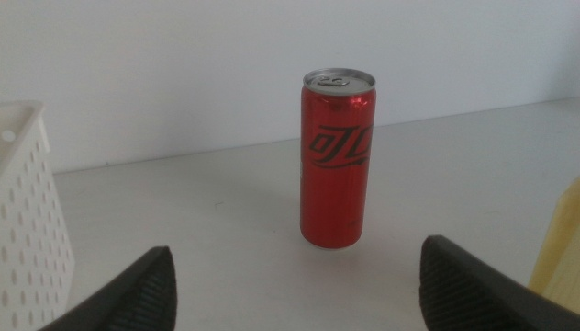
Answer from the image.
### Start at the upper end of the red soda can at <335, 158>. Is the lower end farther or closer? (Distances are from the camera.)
Farther.

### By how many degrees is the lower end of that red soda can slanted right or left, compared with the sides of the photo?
3 degrees left.

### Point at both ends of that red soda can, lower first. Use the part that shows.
<330, 248> and <340, 68>

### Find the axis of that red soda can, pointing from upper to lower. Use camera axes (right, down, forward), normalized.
x=0.02, y=0.82, z=0.58

